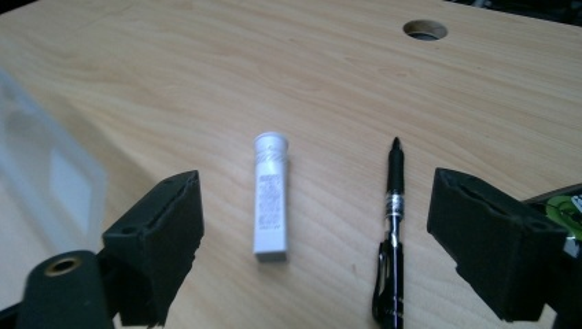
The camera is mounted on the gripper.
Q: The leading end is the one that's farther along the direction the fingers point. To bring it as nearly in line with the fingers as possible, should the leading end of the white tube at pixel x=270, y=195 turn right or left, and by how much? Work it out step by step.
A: Ends: upper x=271, y=132; lower x=269, y=261
Axis, lower to upper (right, down, forward): [-0.02, -0.81, 0.59]
Fingers: [-0.01, -0.31, 0.95]
Result: turn it right by 2 degrees
